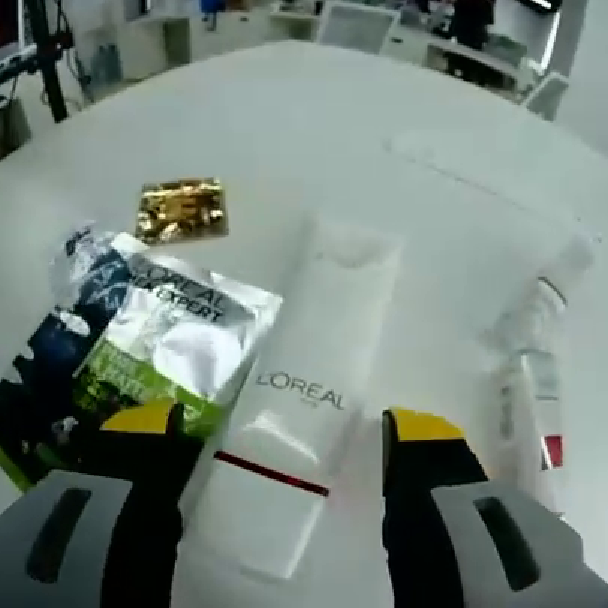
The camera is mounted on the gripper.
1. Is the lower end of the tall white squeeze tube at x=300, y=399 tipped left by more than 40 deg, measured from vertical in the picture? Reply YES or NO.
NO
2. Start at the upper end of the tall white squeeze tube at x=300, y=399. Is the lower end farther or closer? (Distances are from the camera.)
closer
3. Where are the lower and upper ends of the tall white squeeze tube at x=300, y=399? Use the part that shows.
x=231, y=563 and x=356, y=225
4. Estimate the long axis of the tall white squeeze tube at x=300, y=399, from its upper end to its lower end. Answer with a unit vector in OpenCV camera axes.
[-0.28, 0.68, -0.67]
